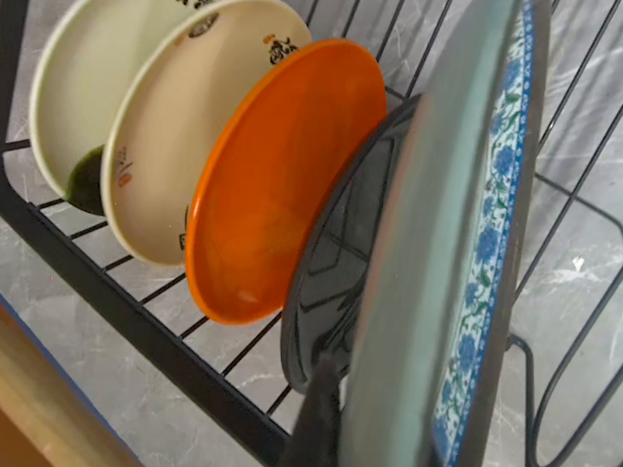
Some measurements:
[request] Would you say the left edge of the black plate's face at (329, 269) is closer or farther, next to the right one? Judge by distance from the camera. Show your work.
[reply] Normal (right, down, forward): [0.72, 0.47, -0.51]
Result: closer
